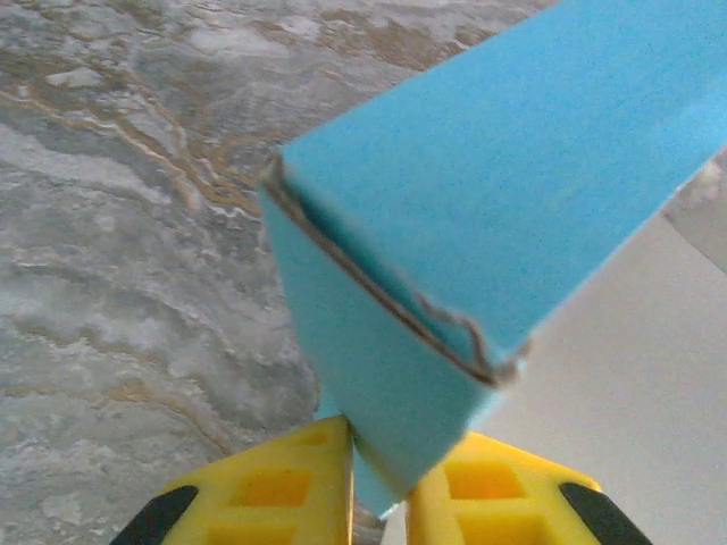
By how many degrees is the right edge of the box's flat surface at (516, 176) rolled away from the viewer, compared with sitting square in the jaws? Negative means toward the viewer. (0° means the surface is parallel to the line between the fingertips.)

5

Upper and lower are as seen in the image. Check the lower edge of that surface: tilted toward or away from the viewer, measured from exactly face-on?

toward the viewer

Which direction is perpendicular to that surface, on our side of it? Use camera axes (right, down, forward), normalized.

x=0.07, y=-0.46, z=-0.89

